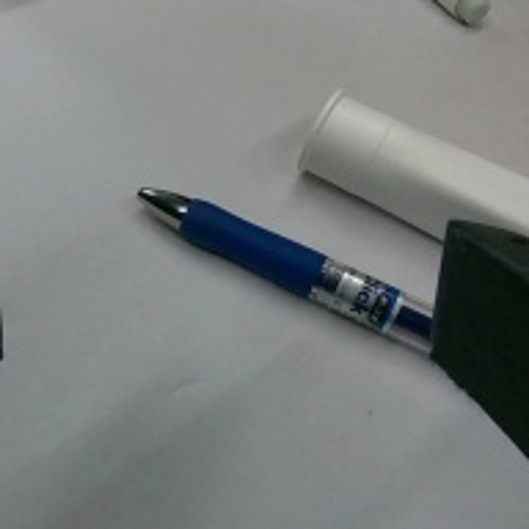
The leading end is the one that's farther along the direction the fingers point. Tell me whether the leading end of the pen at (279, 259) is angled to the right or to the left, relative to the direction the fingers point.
To the left.
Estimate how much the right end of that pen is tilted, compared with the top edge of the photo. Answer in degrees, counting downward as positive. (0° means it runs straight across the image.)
26
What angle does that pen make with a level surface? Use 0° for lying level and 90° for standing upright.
0 degrees.
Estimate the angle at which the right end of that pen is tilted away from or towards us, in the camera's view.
Towards us by 5 degrees.
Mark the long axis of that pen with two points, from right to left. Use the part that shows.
(435, 334) and (138, 192)
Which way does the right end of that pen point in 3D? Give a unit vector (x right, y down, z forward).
(0.90, 0.43, -0.10)
